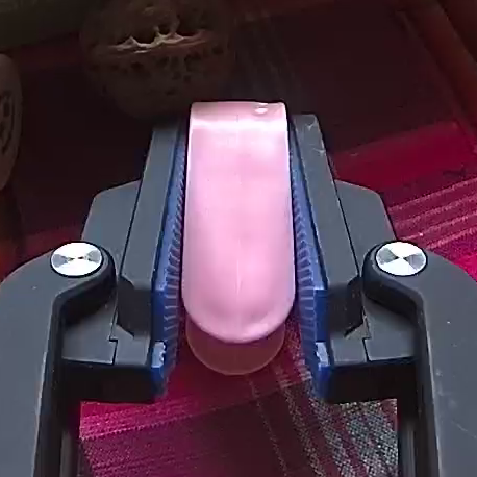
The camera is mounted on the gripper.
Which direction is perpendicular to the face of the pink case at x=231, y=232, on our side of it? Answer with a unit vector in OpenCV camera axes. [0.07, -0.35, -0.93]
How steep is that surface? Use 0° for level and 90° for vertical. 5°.
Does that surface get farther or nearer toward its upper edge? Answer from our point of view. Farther.
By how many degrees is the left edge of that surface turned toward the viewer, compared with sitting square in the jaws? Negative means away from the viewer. 3
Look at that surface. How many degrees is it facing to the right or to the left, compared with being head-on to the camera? 4° to the right.
